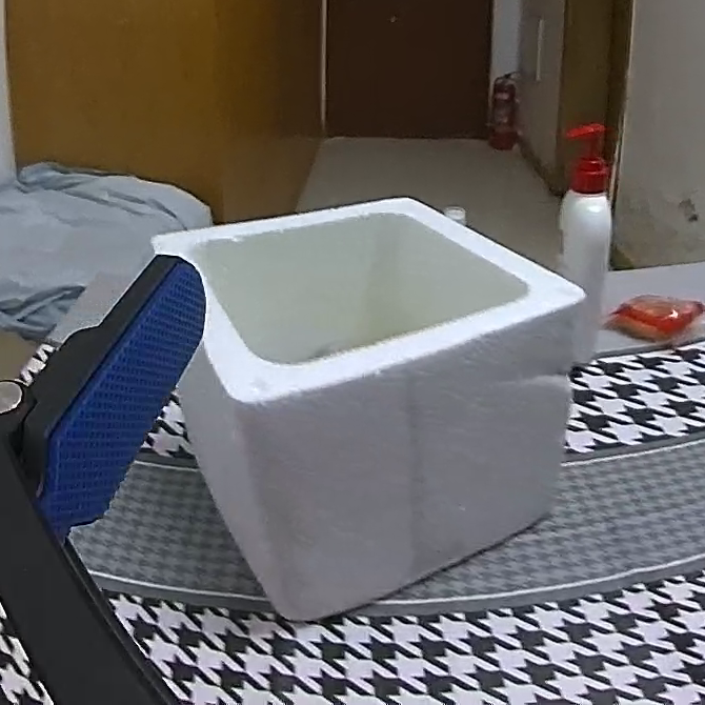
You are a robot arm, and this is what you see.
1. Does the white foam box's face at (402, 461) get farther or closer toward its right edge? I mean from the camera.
Farther.
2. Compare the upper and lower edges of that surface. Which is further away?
Lower.
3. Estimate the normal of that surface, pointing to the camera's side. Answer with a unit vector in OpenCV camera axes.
(0.48, 0.47, -0.74)
